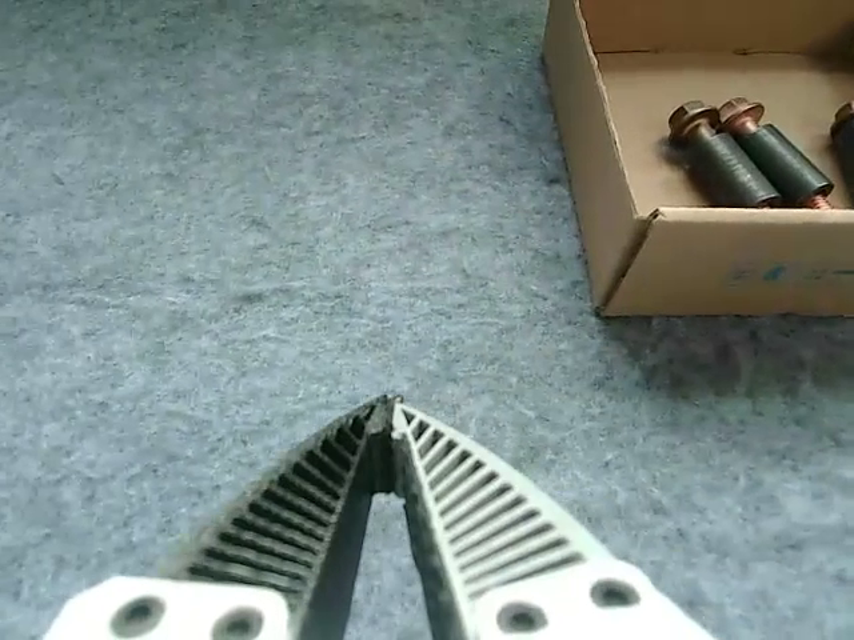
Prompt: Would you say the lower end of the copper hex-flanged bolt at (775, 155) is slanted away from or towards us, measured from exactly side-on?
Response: Towards us.

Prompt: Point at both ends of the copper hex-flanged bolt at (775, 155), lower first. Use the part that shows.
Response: (827, 210) and (725, 102)

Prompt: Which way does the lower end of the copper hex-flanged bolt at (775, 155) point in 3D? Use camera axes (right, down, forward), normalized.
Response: [0.41, 0.81, -0.43]

